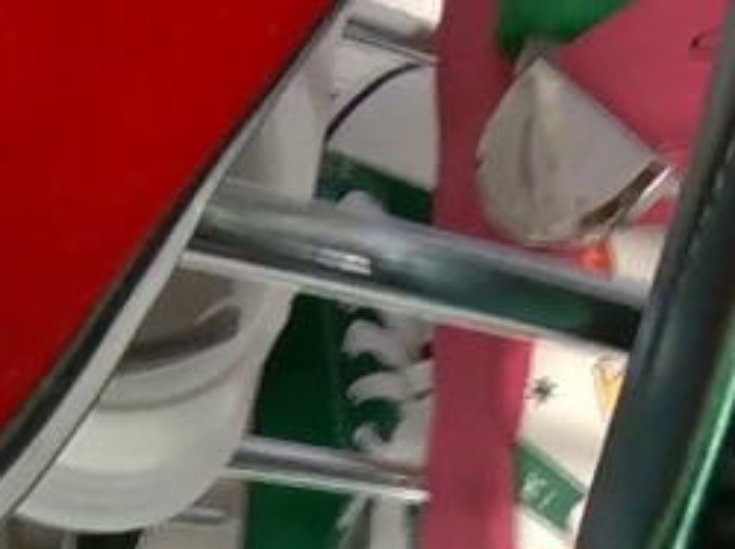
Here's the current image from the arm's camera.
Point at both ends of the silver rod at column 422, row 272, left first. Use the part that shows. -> column 187, row 217 and column 640, row 324
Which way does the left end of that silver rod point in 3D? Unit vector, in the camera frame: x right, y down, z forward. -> (-0.96, -0.18, -0.19)
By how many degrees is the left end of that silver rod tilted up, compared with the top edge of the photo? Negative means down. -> 13
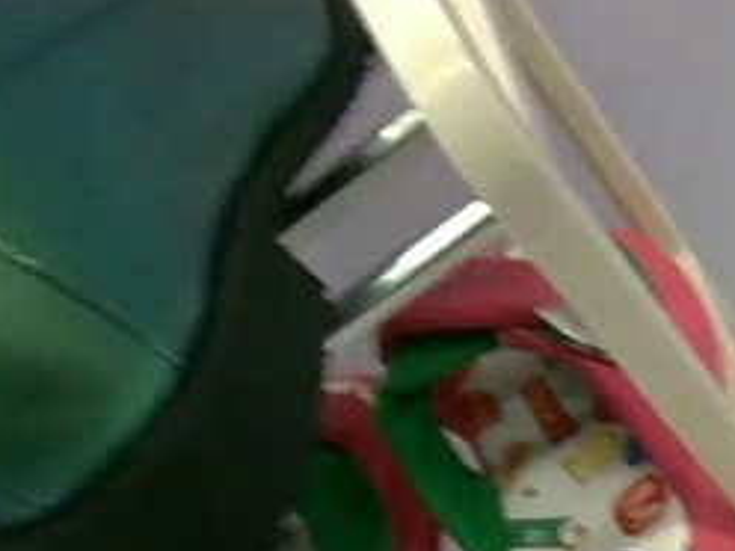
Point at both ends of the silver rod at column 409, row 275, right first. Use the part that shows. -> column 494, row 214 and column 324, row 336
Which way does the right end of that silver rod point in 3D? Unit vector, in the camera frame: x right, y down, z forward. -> (0.76, -0.56, -0.32)
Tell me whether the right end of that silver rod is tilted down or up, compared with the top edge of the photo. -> up
